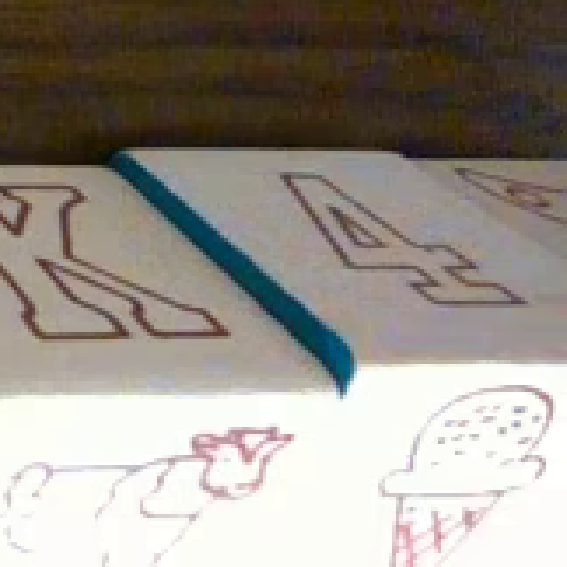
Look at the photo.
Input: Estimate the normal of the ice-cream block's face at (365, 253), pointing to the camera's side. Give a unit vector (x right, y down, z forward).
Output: (0.35, -0.80, -0.48)
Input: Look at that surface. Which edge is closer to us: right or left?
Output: left
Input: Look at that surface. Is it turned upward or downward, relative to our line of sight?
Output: up
